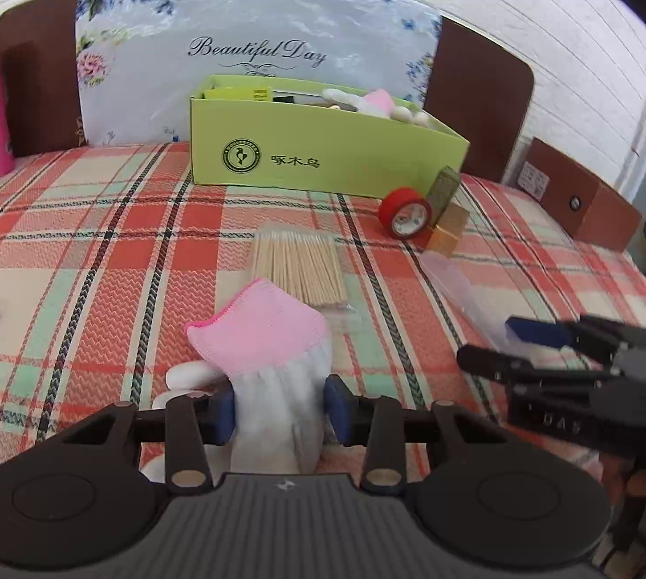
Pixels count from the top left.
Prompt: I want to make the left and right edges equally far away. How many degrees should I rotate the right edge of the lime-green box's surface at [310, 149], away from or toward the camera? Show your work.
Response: Normal (right, down, forward): (0.15, 0.73, -0.66)
Result: Turn it 9 deg toward the camera.

